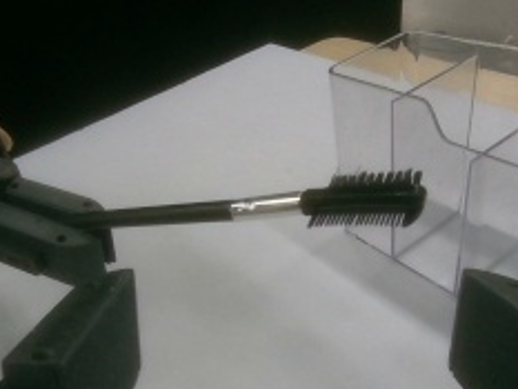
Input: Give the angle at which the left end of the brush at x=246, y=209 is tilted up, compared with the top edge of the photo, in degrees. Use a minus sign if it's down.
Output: -4
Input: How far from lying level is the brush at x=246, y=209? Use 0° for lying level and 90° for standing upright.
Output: 10 degrees
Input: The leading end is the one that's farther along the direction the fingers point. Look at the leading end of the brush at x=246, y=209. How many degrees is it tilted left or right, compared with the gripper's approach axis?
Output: 61 degrees left
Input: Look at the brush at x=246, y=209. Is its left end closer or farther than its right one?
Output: farther
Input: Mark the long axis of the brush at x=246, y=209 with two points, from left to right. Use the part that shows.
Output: x=67, y=221 and x=425, y=197
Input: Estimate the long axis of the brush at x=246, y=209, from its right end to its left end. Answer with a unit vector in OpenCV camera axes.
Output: x=-0.88, y=0.07, z=0.47
